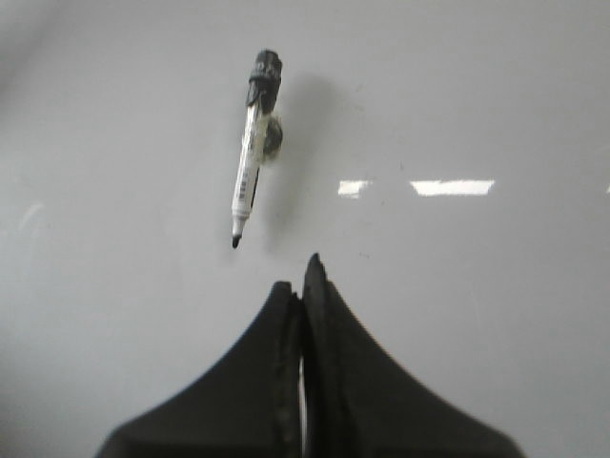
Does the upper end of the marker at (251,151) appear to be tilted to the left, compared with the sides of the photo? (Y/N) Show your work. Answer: Ends: upper (270,50); lower (233,247)
Result: N
